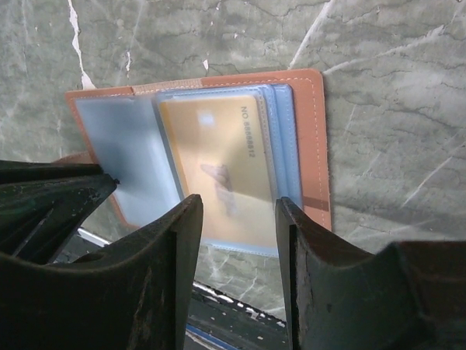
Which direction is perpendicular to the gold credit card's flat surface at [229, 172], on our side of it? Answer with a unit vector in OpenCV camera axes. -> (-0.41, 0.47, -0.78)
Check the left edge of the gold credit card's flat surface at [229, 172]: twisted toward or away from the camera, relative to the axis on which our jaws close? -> Away.
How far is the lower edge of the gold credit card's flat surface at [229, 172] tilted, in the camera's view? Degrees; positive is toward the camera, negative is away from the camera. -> -31
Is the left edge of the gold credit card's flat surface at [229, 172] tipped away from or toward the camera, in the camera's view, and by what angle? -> 28 degrees away.
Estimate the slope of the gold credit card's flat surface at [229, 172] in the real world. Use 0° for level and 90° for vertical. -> 1 degree.
